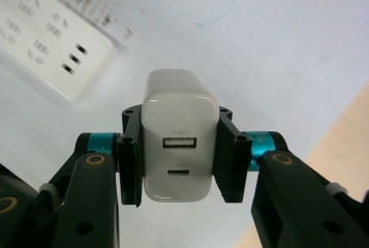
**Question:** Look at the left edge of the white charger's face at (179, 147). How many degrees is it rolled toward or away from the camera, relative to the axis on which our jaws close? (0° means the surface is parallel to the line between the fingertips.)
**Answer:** 1 degree toward the camera.

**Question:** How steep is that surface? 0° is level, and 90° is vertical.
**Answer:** 16 degrees.

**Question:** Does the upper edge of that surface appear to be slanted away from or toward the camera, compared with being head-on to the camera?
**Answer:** Toward the camera.

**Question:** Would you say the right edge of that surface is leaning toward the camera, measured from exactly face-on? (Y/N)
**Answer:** N

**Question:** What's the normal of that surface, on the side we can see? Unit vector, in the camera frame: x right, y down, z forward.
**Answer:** x=0.16, y=0.30, z=-0.94

